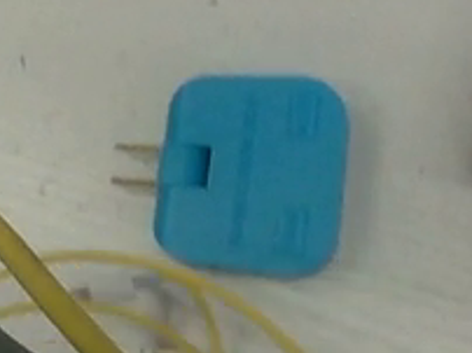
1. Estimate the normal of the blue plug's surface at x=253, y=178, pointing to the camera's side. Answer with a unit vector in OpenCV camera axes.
x=-0.16, y=-0.20, z=-0.97
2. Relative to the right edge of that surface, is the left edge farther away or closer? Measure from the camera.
farther away
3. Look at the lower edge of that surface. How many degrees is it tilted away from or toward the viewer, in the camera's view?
toward the viewer by 11 degrees
